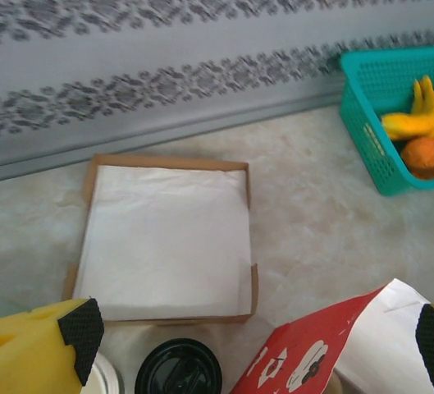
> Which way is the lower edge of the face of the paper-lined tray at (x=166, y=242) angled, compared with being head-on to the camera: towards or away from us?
towards
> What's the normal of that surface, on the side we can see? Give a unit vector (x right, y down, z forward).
x=0.06, y=-0.45, z=-0.89
